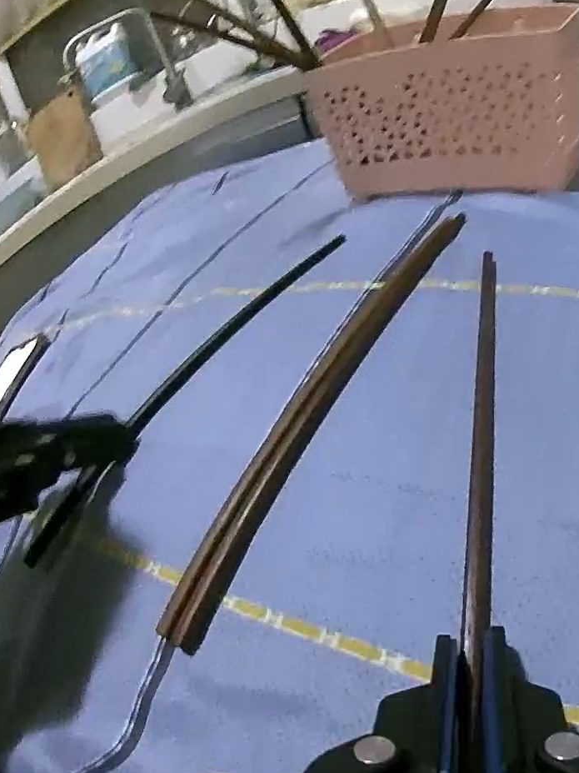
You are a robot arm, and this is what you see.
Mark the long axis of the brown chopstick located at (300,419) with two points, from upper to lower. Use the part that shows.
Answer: (457,212) and (172,645)
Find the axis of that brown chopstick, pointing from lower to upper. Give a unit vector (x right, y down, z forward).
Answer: x=0.51, y=-0.72, z=0.46
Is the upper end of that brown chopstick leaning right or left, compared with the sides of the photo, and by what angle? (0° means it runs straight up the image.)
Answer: 33° right
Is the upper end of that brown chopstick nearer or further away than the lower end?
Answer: further away
